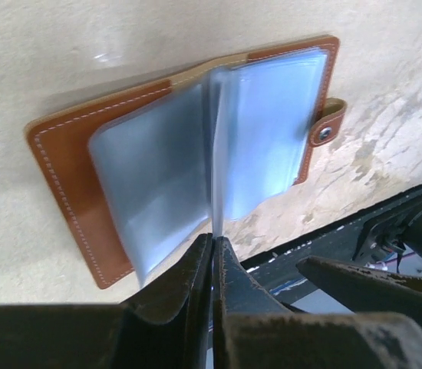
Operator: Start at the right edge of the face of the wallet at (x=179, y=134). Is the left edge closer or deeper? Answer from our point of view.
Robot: closer
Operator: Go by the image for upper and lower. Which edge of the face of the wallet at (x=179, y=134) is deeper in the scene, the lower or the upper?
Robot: lower
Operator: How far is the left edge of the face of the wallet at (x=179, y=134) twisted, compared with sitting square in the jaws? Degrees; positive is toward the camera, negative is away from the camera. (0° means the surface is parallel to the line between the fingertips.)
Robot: 31
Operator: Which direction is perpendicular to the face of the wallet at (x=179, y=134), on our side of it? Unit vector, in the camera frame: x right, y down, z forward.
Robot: (0.48, 0.55, -0.69)
